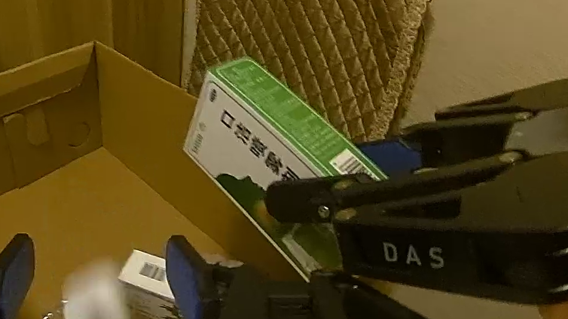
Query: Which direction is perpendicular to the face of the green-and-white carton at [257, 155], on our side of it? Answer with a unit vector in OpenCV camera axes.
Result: [-0.58, 0.32, -0.75]
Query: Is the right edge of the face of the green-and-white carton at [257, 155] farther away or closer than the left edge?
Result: Closer.
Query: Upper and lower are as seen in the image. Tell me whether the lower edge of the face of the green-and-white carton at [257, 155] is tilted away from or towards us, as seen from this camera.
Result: Away.
